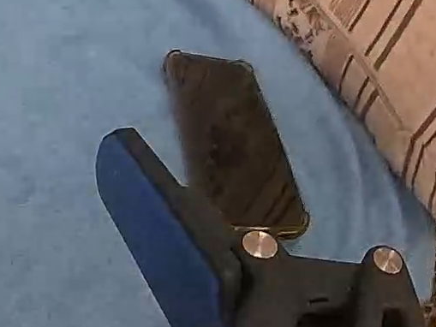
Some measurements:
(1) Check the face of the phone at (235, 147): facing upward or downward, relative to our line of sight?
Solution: Upward.
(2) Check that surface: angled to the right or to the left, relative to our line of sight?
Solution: To the right.
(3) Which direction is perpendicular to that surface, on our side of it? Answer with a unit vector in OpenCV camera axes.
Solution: (0.37, -0.61, -0.70)
